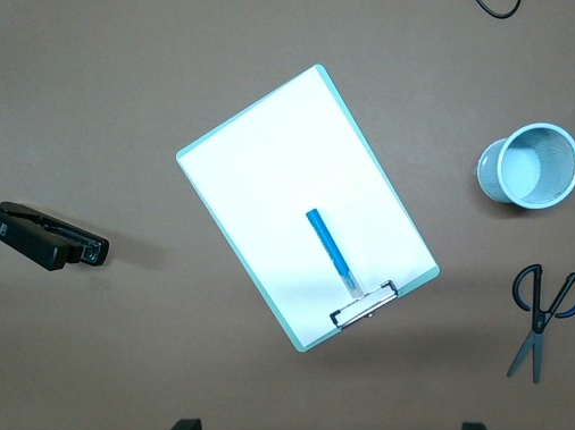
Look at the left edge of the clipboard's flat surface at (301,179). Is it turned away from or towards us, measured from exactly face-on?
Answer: Away from us.
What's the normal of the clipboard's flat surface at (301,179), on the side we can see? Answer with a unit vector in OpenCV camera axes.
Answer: (-0.19, 0.01, -0.98)
